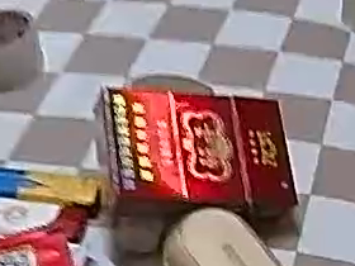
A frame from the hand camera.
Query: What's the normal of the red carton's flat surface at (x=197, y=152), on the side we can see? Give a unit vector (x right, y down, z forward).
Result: x=0.32, y=-0.45, z=-0.83
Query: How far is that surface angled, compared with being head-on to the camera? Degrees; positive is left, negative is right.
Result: -23
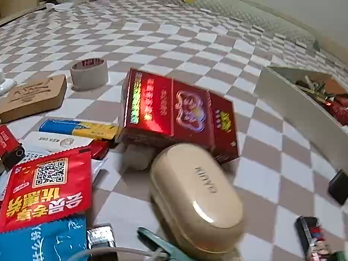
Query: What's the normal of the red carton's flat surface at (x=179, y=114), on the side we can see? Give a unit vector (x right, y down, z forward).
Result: x=0.40, y=-0.51, z=-0.76
